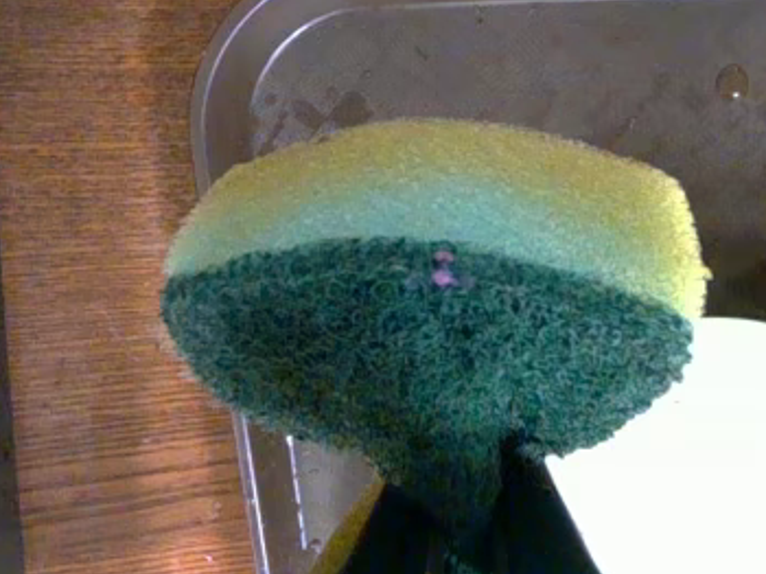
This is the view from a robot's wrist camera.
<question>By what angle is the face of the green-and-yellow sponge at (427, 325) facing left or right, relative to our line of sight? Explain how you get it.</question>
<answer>Normal (right, down, forward): x=-0.11, y=0.74, z=-0.67
Result: 6 deg left.</answer>
